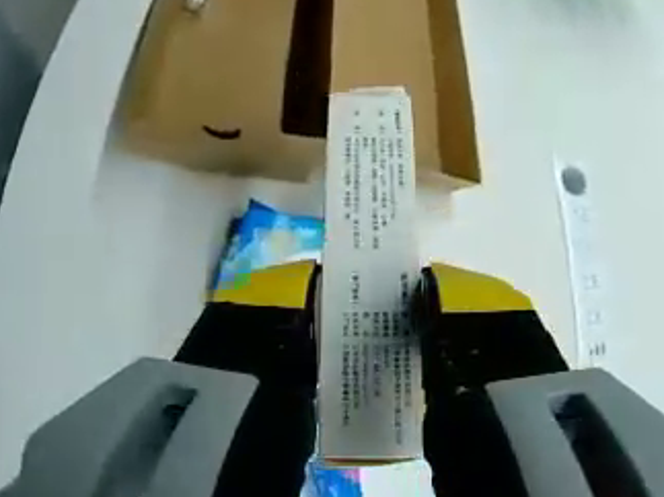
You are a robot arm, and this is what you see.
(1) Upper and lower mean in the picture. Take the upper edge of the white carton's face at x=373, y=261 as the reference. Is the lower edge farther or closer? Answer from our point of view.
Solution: closer
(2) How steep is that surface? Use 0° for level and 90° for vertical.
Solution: 16 degrees
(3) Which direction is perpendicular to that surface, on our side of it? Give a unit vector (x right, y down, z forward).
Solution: (-0.03, -0.24, -0.97)
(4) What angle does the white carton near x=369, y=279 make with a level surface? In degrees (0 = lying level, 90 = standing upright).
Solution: 3 degrees
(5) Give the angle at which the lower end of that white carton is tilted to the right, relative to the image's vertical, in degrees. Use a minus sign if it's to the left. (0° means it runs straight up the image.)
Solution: 0
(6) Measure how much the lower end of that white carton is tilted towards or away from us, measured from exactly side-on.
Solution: 12 degrees towards us
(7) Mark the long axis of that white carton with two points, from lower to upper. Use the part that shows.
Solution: x=370, y=463 and x=368, y=89
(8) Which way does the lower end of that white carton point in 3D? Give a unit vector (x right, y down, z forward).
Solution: (-0.03, 0.97, -0.24)
